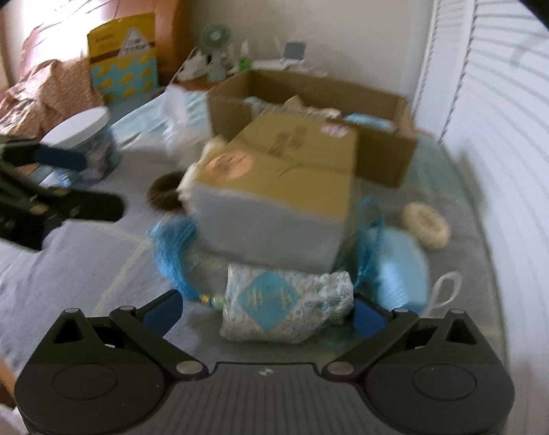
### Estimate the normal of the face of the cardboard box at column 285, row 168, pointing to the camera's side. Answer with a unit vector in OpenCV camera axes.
x=0.04, y=-0.70, z=-0.72

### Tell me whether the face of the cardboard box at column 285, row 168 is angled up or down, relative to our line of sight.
up

